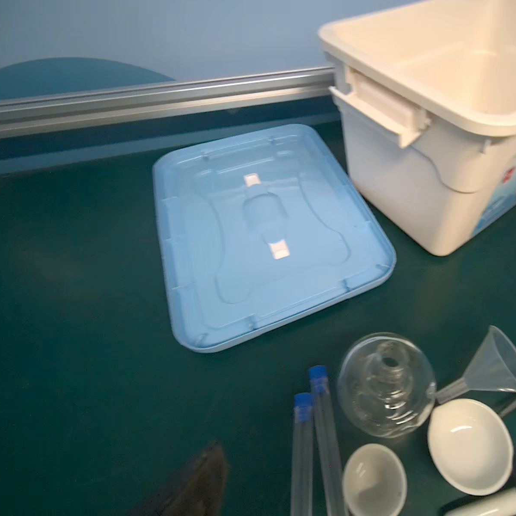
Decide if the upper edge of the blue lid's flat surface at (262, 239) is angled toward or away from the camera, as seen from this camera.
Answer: Away from the camera.
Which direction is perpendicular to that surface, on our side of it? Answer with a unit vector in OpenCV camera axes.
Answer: x=-0.26, y=-0.61, z=-0.75
